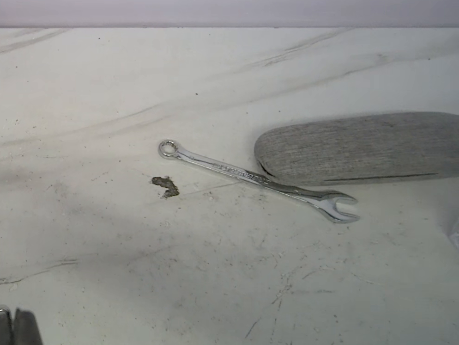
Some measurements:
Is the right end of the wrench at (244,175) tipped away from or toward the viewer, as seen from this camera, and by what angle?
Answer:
0 degrees
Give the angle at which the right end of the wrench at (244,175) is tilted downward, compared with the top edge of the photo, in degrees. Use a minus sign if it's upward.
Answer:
18
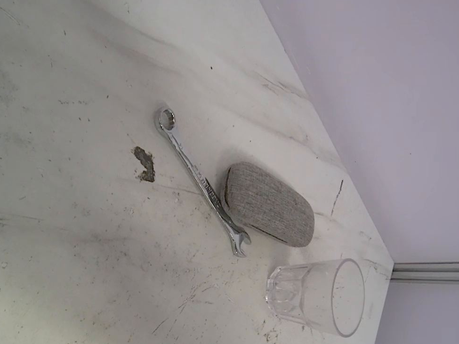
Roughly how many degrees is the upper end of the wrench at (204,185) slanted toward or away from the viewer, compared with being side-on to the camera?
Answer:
21 degrees toward the viewer
